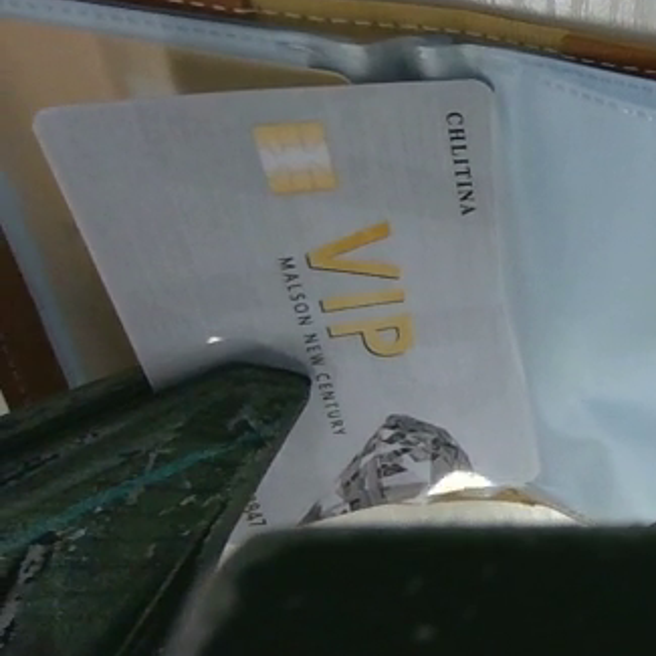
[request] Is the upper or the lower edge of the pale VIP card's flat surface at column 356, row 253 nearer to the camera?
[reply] upper
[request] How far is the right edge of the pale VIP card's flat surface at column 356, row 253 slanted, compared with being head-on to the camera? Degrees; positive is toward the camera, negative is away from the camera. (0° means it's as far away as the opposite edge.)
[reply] 1
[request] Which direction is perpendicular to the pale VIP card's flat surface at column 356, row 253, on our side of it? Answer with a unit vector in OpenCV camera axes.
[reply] x=-0.02, y=0.56, z=-0.83
